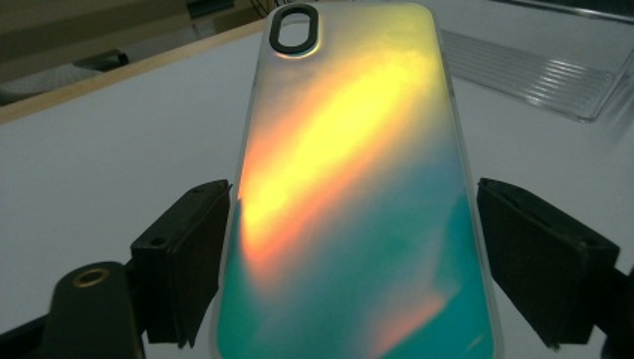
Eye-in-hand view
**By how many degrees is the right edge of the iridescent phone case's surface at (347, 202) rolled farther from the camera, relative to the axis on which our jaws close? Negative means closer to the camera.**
-1

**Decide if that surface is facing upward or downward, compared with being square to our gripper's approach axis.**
up

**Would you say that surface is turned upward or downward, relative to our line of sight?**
up

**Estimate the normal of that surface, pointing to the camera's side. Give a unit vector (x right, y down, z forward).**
x=-0.02, y=-0.46, z=-0.89

